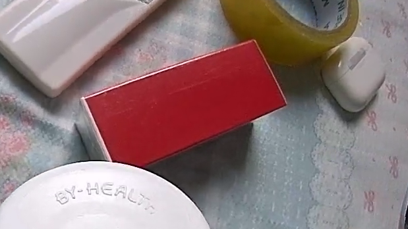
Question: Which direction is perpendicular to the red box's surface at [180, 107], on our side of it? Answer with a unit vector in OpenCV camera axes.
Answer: [0.36, -0.27, -0.89]

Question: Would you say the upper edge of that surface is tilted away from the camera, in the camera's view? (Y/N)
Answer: Y

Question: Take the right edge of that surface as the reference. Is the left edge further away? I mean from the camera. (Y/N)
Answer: N

